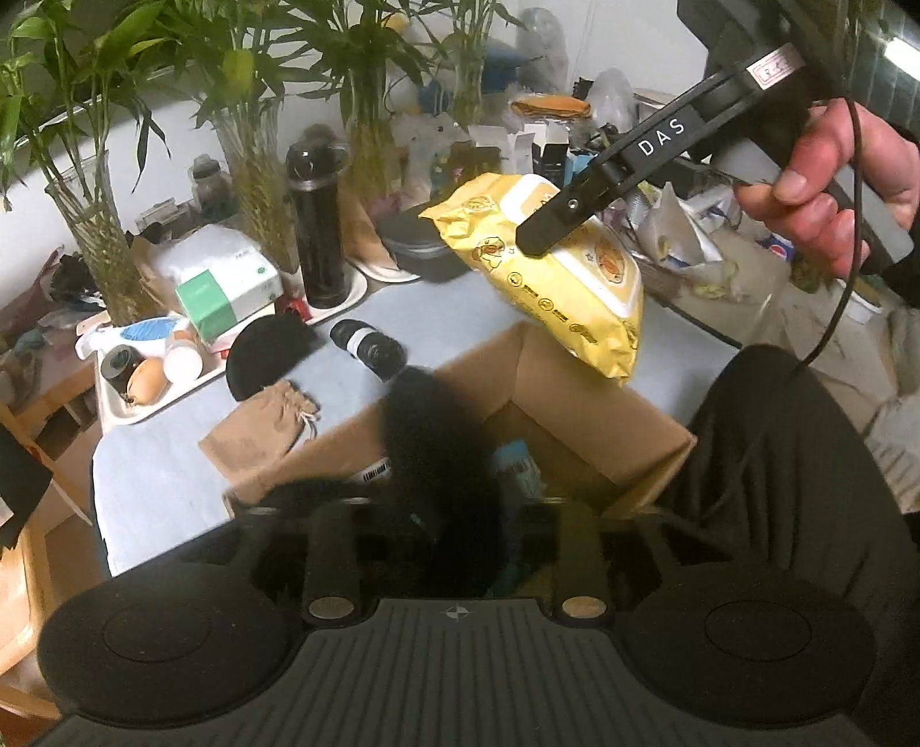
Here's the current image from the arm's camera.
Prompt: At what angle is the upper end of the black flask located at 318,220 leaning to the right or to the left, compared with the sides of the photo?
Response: to the left by 5 degrees

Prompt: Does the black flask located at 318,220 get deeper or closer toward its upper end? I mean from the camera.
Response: closer

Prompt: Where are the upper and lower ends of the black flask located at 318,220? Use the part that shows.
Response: 312,131 and 327,309

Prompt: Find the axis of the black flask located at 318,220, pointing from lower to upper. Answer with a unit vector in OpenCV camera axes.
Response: x=0.10, y=-0.69, z=-0.72

